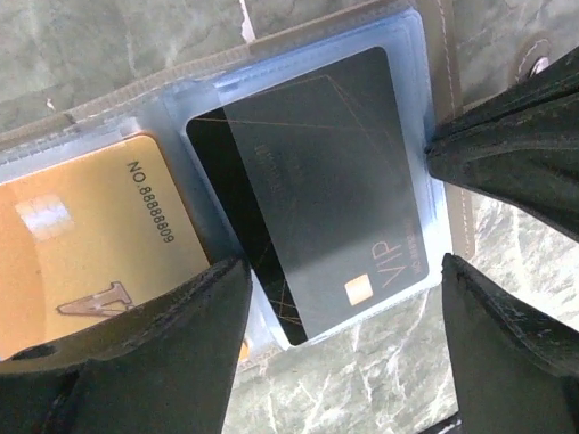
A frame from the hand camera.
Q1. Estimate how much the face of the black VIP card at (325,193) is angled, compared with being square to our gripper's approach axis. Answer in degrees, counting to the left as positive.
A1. -27

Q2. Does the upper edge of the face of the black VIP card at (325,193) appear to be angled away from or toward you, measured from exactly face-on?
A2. toward

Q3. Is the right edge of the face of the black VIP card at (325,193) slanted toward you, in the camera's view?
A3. no

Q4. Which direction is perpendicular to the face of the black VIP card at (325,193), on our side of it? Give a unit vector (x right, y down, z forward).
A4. (0.30, 0.48, -0.82)

